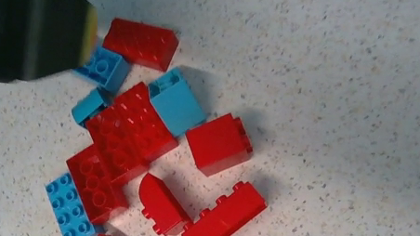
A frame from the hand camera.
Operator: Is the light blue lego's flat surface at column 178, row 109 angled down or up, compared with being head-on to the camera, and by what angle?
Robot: 20° down.
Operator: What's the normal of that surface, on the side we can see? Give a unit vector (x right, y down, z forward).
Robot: (0.14, 0.37, -0.92)
